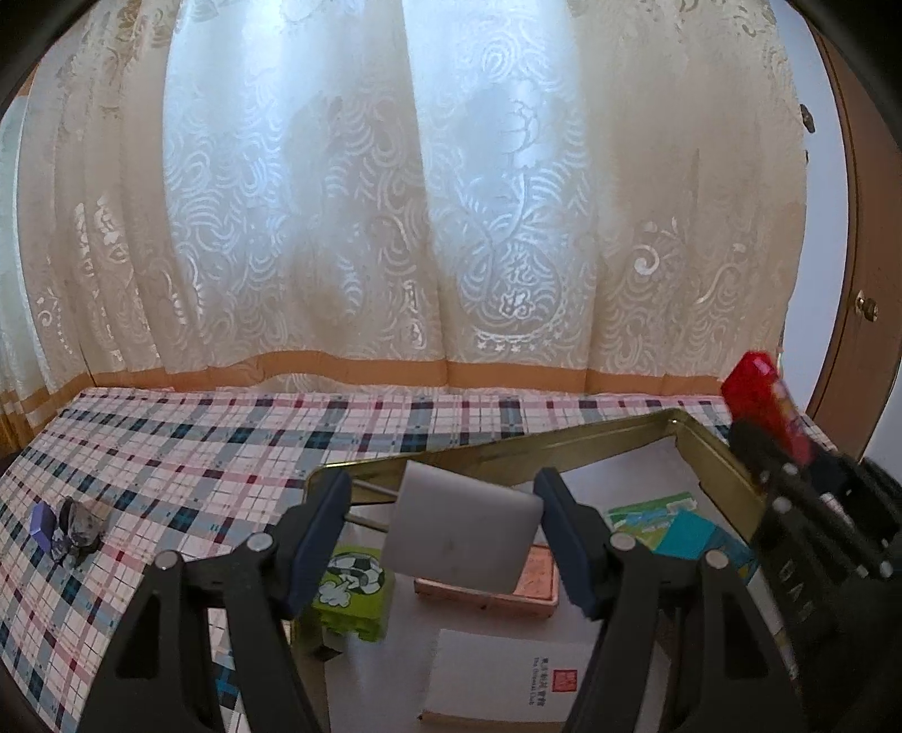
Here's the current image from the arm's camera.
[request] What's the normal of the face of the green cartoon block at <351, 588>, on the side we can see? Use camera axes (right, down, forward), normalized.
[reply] [0.08, -0.87, -0.48]
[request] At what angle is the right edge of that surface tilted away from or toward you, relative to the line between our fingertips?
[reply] Away from me by 3°.
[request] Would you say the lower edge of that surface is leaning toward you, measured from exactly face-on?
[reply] Yes.
